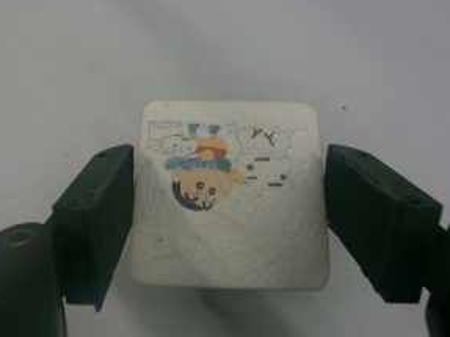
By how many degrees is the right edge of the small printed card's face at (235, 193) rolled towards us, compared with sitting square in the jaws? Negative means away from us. 0
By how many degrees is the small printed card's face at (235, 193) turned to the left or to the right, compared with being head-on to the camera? 6° right
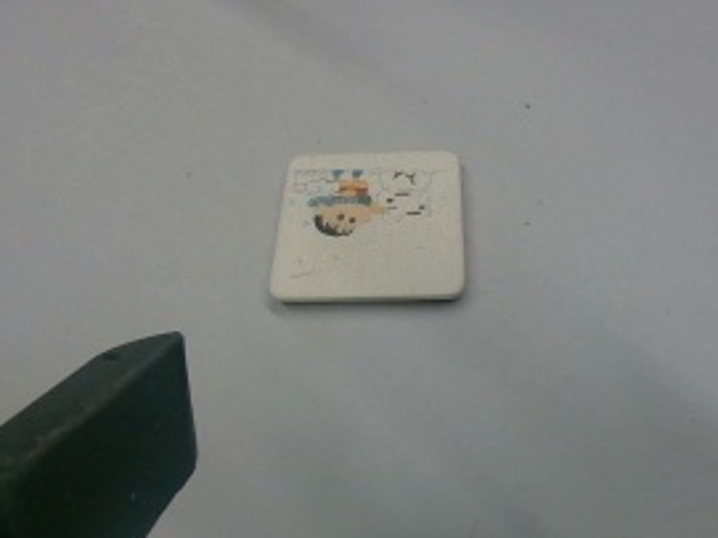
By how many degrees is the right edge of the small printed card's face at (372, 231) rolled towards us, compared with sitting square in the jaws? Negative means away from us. 2
